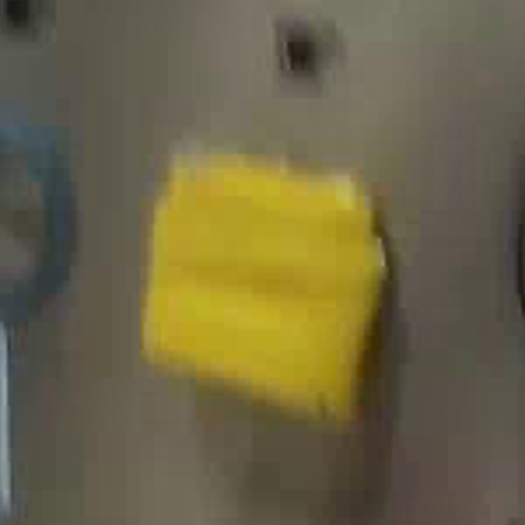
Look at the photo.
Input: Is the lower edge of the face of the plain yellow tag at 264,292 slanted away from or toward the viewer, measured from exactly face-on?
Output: Away
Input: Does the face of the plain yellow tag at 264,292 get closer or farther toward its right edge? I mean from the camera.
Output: Closer
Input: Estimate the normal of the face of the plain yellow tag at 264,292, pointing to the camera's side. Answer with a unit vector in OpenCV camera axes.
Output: x=-0.34, y=0.26, z=-0.90
